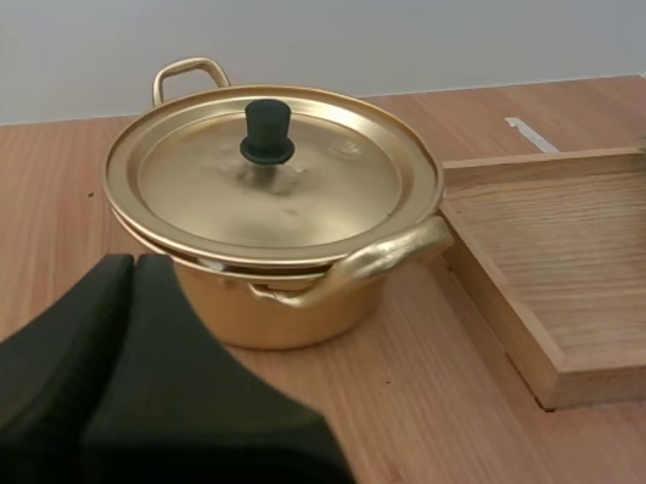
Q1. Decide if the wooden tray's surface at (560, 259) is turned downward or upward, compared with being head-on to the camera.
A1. Up.

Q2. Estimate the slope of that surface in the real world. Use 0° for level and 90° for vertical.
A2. 1 degree.

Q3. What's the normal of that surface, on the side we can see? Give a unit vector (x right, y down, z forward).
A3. (0.07, -0.76, -0.65)

